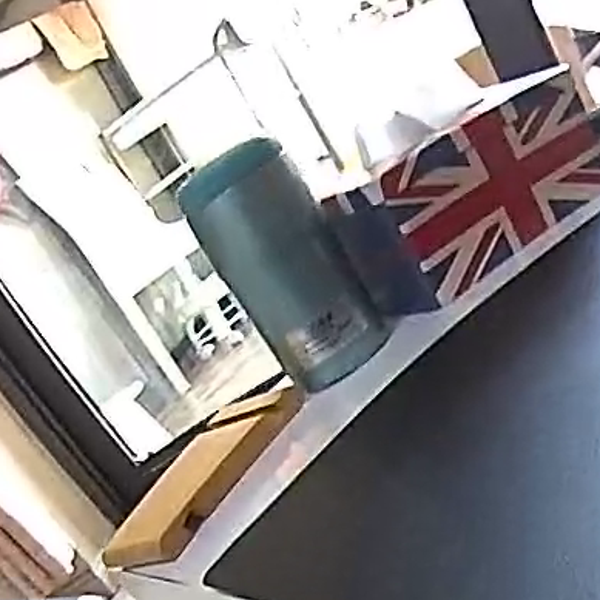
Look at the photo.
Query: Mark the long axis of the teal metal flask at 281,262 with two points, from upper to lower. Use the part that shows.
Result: 216,154 and 350,372
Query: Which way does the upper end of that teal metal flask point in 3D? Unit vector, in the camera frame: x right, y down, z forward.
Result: [-0.55, -0.82, -0.17]
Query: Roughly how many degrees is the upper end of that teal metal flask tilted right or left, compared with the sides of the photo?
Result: 32° left
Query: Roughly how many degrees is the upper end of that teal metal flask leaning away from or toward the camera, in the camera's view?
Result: 7° toward the camera
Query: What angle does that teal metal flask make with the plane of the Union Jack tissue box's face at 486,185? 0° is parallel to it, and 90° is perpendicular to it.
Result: 1°
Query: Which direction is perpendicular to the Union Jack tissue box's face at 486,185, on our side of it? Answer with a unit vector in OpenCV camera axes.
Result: [0.42, -0.07, -0.90]
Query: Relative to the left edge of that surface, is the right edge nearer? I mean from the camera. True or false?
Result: False
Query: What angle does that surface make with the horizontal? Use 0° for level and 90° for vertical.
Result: 90°
